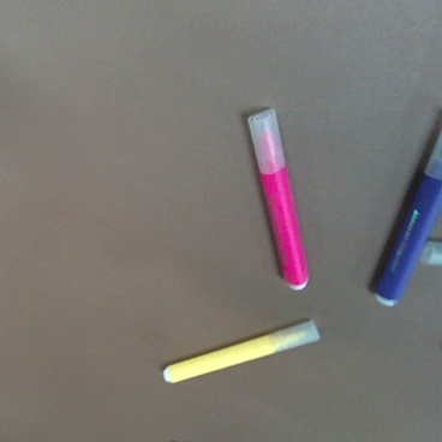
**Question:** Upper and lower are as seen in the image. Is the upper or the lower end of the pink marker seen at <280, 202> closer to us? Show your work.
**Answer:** Ends: lower <299, 290>; upper <260, 112>
Axis, upper to lower (right, down, forward): x=0.25, y=0.83, z=0.49
Result: The upper end

